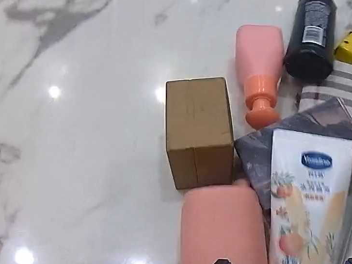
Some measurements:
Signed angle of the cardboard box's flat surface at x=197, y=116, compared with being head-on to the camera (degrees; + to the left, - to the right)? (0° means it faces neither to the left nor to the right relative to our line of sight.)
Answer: 4
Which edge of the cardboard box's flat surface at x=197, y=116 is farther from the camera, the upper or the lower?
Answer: Upper.
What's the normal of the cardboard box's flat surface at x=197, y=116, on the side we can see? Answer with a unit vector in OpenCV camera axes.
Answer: x=-0.11, y=-0.56, z=-0.82
